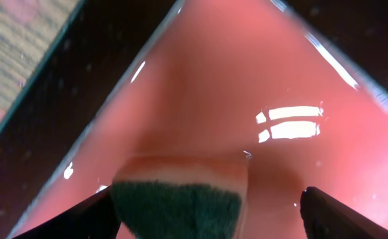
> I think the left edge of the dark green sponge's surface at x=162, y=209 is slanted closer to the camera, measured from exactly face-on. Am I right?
no
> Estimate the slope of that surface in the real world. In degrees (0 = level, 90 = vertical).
7 deg
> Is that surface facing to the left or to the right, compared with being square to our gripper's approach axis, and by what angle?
6 deg left
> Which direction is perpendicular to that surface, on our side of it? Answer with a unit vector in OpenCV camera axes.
(-0.18, 0.07, -0.98)
